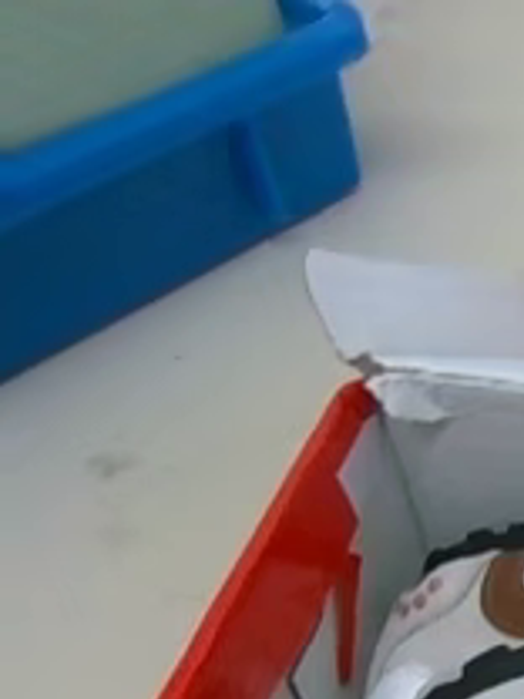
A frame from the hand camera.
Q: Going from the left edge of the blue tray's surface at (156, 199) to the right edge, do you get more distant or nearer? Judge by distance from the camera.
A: More distant
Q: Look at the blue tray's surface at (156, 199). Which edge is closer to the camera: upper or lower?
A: Upper
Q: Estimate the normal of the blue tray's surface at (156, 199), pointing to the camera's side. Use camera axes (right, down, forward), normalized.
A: x=0.67, y=0.36, z=-0.65
